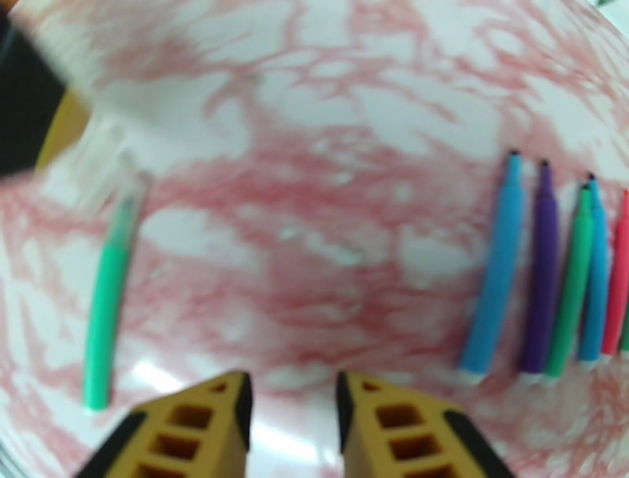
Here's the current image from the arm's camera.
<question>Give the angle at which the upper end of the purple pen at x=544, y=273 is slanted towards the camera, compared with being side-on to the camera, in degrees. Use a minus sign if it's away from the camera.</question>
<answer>-7</answer>
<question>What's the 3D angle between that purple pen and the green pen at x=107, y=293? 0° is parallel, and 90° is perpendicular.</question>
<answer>2°</answer>
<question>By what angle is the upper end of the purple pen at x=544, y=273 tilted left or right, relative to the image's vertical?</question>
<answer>Right by 4°</answer>
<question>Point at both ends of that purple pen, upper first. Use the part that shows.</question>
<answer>x=542, y=161 and x=527, y=383</answer>
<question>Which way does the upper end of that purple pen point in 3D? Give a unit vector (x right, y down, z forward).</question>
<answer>(0.16, -0.98, 0.16)</answer>
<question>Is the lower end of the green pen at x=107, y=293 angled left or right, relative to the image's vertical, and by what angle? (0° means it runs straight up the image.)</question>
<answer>Left by 10°</answer>
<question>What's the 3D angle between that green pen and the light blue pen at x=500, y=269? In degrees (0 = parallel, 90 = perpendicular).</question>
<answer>8°</answer>
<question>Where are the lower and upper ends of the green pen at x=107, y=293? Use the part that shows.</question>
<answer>x=96, y=410 and x=136, y=175</answer>
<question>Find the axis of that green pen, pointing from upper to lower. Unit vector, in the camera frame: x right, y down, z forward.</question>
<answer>(-0.17, 0.97, -0.19)</answer>
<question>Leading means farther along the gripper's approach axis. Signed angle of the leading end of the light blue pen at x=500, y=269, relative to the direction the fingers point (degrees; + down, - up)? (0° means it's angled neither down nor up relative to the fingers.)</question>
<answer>-53</answer>
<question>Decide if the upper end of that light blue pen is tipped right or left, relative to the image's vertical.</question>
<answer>Right</answer>
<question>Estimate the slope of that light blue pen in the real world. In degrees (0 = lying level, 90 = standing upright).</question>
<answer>0°</answer>
